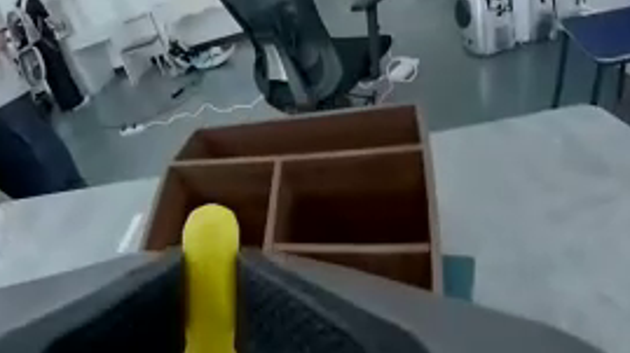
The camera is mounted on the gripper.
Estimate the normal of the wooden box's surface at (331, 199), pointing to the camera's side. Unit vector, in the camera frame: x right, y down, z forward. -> x=-0.15, y=0.66, z=-0.74
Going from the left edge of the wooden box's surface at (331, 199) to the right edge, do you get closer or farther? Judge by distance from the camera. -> closer
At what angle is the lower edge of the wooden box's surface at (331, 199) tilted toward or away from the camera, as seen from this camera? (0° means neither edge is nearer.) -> away from the camera by 45 degrees
